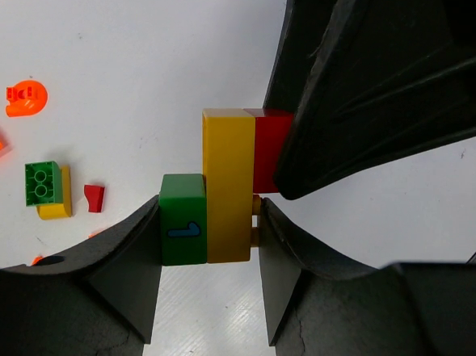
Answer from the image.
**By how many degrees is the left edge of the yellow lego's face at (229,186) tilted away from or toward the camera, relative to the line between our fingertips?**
7 degrees toward the camera.

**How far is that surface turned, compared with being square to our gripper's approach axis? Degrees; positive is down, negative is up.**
-34

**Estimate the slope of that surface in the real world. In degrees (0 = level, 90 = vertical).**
25 degrees.

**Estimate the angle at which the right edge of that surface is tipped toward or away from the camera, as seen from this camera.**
8 degrees away from the camera.

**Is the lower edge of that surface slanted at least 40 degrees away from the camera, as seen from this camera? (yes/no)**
No.

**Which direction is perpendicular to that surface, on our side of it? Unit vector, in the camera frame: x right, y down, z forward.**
x=0.15, y=0.32, z=-0.94

